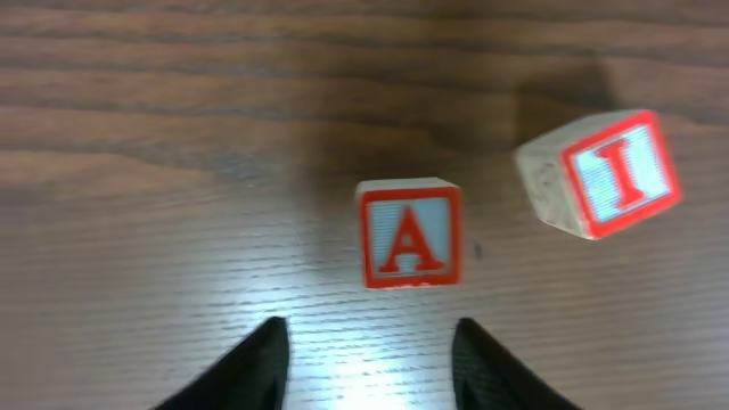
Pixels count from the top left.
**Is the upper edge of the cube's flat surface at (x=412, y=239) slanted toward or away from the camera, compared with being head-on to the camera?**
Toward.

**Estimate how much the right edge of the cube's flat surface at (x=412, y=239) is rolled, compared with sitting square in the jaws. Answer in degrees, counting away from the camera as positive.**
1

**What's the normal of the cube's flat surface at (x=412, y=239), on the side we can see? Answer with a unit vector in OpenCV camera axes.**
x=0.02, y=0.13, z=-0.99

